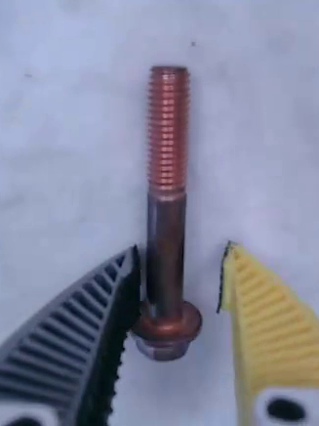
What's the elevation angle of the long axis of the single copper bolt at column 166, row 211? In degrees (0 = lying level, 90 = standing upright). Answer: 7°
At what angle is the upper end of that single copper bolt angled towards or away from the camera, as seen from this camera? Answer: 20° towards
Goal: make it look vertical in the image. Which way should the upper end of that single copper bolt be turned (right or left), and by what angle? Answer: turn it 1° left
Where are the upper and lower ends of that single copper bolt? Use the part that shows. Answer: column 168, row 66 and column 165, row 361
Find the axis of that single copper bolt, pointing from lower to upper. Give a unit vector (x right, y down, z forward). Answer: x=0.00, y=-0.95, z=-0.31
